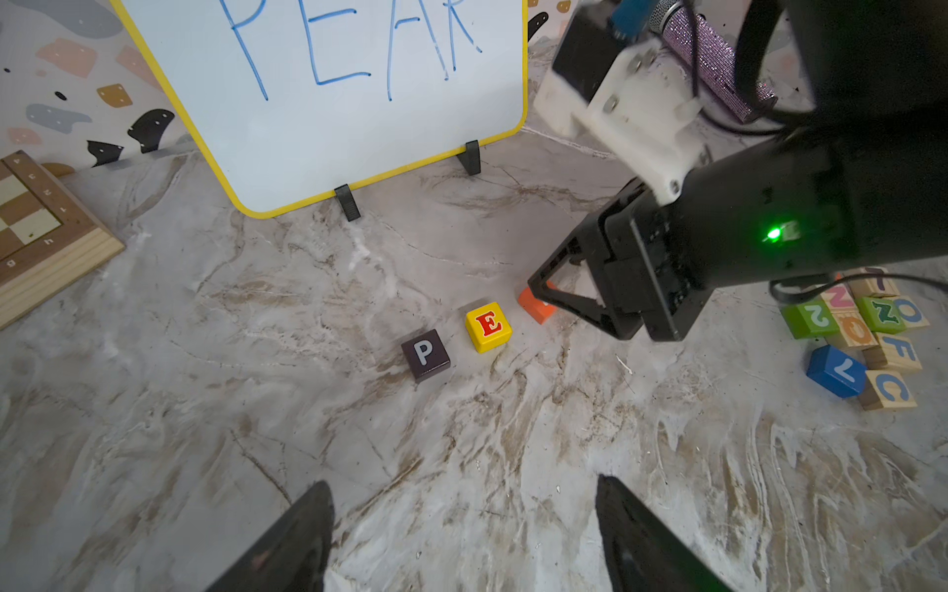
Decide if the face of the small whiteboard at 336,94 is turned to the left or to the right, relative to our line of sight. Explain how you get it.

Normal (right, down, forward): [0.47, 0.54, -0.70]
Result: To the right.

